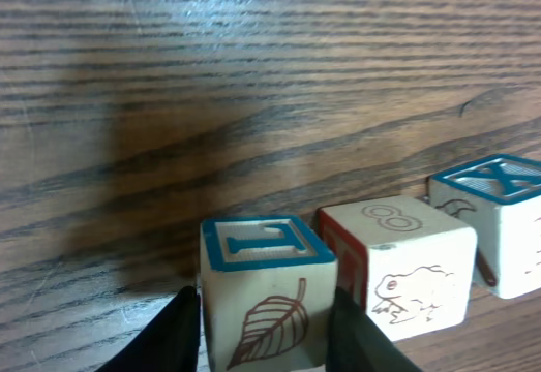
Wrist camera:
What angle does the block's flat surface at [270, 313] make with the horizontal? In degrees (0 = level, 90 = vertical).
5 degrees
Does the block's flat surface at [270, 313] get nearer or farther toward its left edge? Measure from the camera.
Nearer
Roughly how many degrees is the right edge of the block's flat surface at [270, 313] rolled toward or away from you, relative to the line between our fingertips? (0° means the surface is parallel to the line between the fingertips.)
Away by 11 degrees
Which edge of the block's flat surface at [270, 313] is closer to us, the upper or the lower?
Upper
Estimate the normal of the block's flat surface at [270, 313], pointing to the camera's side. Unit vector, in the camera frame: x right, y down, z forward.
[0.22, 0.22, -0.95]
